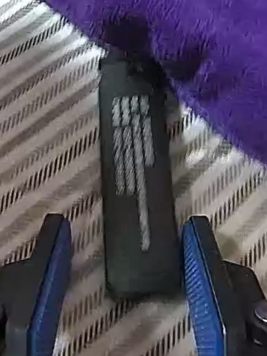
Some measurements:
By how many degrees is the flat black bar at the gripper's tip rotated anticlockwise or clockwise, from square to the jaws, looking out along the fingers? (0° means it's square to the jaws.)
anticlockwise by 5°

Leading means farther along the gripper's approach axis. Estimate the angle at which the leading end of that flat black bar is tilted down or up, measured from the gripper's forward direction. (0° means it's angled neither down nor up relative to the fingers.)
up by 47°

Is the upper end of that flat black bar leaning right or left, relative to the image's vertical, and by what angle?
left by 4°

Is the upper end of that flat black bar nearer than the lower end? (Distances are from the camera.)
no

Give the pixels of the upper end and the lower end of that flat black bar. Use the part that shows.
(128, 47) and (146, 300)

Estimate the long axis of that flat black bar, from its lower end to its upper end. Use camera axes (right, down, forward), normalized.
x=-0.06, y=-0.93, z=0.35

